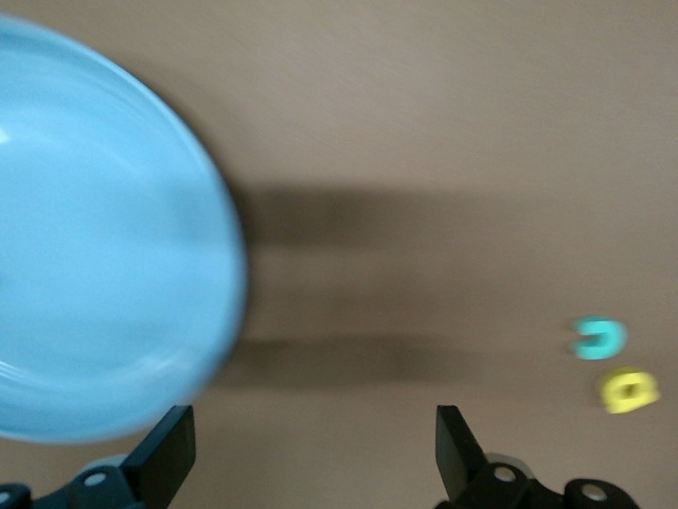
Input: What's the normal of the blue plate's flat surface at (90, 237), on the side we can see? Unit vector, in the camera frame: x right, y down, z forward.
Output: [0.01, 0.28, -0.96]
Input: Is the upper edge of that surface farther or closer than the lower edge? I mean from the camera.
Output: Closer
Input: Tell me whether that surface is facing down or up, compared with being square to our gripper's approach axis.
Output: Down
